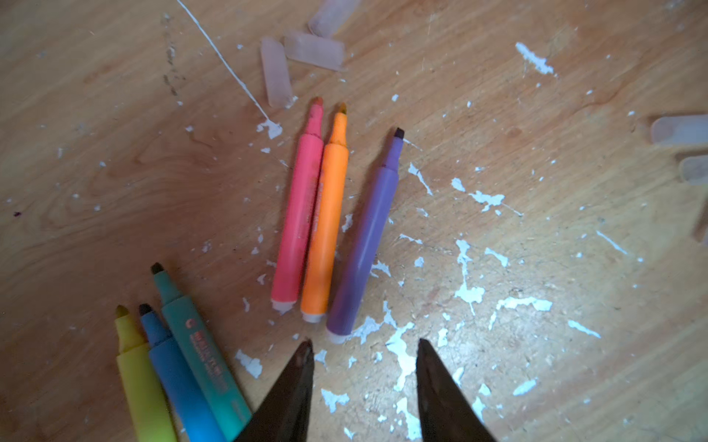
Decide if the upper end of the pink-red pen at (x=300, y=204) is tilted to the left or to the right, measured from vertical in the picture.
to the right
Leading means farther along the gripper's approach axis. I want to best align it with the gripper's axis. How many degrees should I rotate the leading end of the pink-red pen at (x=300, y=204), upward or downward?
turn it 60 deg downward
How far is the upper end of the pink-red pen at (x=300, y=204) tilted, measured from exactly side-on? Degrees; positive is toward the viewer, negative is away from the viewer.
-4
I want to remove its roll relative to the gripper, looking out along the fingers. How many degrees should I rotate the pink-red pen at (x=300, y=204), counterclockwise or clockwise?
turn it 11 deg counterclockwise
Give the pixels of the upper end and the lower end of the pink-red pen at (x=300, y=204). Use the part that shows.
(x=319, y=97) and (x=282, y=312)
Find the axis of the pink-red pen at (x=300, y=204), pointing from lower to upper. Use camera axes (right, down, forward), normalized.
x=0.16, y=-0.99, z=0.03
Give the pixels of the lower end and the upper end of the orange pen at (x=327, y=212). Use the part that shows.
(x=312, y=322) and (x=342, y=103)
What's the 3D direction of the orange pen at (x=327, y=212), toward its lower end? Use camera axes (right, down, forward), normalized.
x=-0.14, y=0.99, z=-0.03
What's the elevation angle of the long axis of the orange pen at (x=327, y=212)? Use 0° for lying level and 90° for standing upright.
0 deg
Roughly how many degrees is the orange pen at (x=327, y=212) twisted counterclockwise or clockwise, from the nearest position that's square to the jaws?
9 deg clockwise
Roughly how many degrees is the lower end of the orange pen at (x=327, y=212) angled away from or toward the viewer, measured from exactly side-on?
3 deg toward the viewer
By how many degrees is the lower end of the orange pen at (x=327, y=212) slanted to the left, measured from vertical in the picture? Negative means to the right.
8
